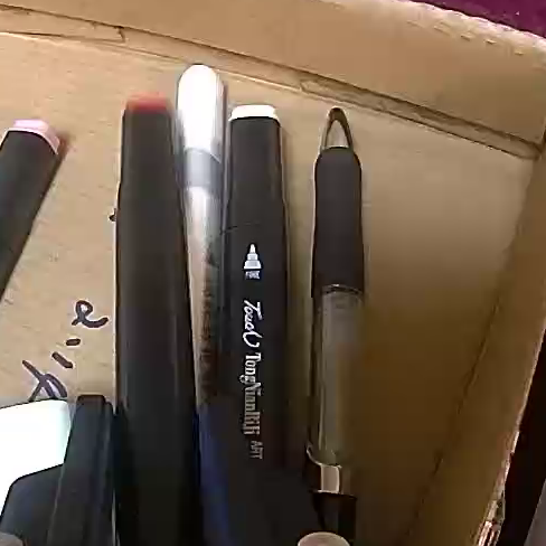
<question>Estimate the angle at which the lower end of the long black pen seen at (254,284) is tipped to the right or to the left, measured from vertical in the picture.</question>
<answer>0°</answer>
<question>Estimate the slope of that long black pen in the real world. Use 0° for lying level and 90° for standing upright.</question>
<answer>2°</answer>
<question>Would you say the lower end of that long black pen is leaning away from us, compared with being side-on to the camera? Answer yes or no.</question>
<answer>no</answer>
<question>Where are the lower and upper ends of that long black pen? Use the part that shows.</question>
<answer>(252,462) and (250,105)</answer>
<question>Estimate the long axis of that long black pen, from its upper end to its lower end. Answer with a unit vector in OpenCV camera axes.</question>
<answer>x=0.02, y=0.89, z=-0.46</answer>
